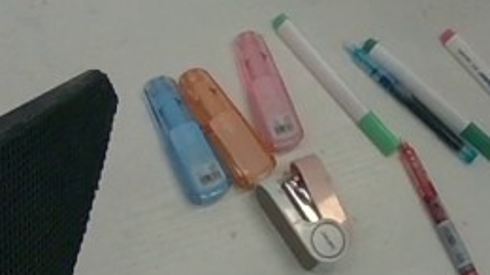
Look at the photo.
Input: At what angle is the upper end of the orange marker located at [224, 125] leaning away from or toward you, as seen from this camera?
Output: 18 degrees away
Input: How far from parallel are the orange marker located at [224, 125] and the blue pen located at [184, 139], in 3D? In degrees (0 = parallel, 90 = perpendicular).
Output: 7 degrees
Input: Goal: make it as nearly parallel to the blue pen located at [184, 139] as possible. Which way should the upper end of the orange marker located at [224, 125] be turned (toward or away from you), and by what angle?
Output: turn it 1 degree away from me
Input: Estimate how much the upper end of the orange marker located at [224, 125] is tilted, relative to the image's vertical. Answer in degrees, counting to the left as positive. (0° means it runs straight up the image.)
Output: 34
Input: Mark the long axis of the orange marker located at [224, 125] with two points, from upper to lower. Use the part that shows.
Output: [187, 71] and [261, 180]
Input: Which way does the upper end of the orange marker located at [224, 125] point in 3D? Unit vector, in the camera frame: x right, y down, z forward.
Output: [-0.55, -0.79, 0.28]
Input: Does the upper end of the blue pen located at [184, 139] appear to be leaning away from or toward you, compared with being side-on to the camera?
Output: away
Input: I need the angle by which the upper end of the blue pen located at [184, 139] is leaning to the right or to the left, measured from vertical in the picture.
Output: 25 degrees left
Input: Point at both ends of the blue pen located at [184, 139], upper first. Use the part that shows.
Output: [155, 78] and [213, 201]
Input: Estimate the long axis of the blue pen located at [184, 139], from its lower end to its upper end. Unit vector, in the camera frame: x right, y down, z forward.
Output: [-0.44, -0.85, 0.30]
